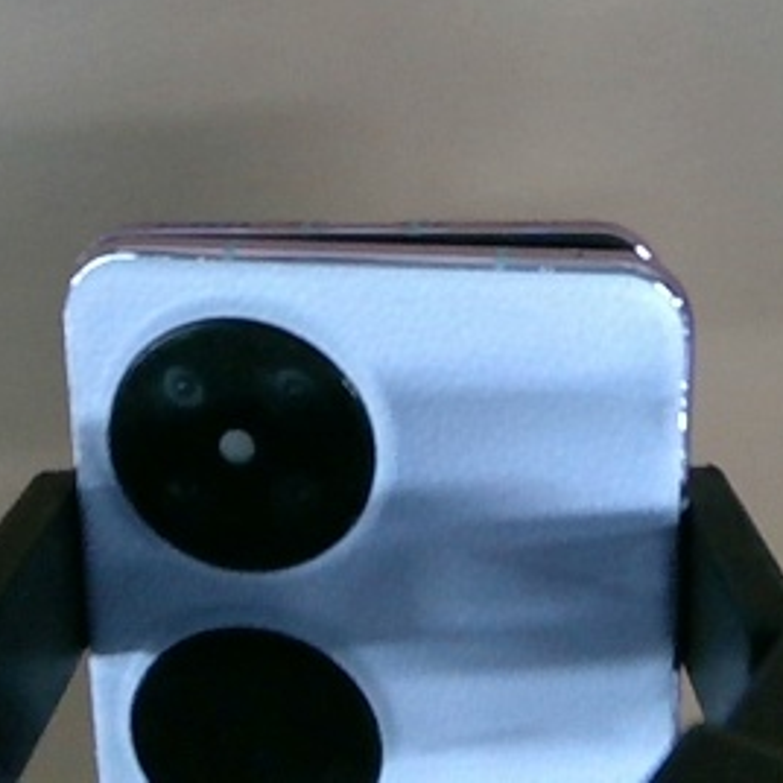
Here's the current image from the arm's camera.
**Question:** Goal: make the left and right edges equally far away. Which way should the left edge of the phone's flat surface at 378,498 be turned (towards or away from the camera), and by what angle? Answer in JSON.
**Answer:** {"turn": "towards", "degrees": 7}

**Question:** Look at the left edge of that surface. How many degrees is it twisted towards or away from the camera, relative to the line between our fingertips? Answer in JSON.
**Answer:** {"direction": "away", "degrees": 3}

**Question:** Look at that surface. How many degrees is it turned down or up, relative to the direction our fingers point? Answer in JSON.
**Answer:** {"direction": "down", "degrees": 2}

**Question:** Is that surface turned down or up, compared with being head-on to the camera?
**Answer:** Down

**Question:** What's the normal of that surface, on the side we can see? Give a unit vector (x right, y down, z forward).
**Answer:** (-0.10, 0.41, -0.91)

